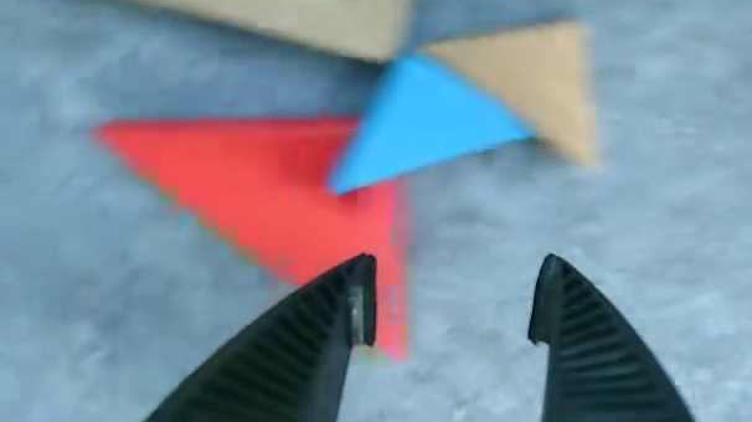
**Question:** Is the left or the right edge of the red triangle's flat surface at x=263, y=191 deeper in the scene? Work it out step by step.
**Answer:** Normal (right, down, forward): (-0.07, 0.53, -0.84)
Result: The left edge.

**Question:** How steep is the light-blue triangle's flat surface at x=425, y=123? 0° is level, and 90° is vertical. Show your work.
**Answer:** Normal (right, down, forward): (0.10, 0.39, -0.92)
Up: (-0.09, 0.49, -0.87)
Result: 13°.

